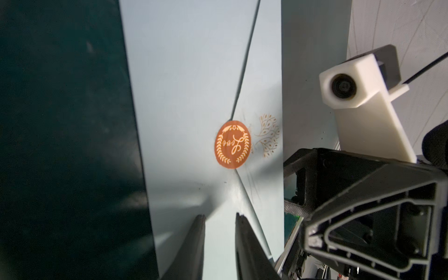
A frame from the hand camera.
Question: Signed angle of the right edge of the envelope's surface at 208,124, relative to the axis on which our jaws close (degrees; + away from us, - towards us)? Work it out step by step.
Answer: Normal (right, down, forward): x=0.68, y=0.17, z=-0.71
Line between the fingertips: x=1.00, y=0.00, z=0.01
Result: 42

